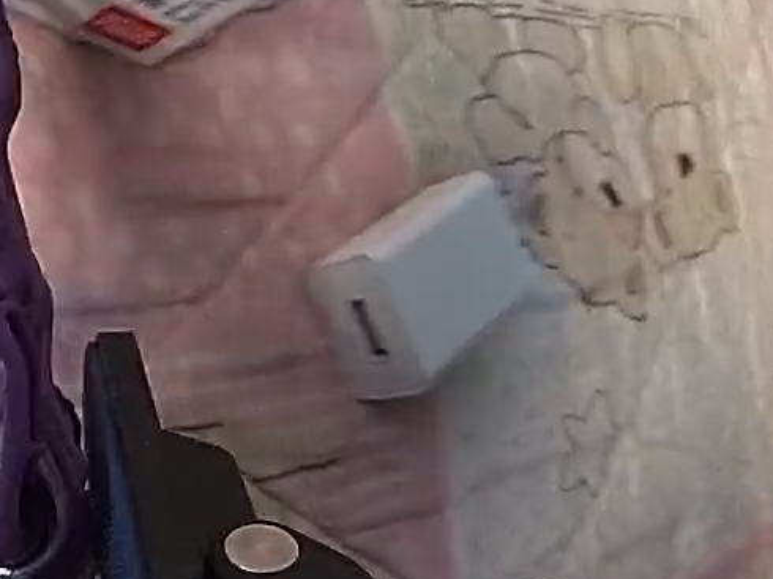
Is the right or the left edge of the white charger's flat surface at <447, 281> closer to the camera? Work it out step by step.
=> Normal (right, down, forward): (0.69, -0.13, -0.71)
Result: left
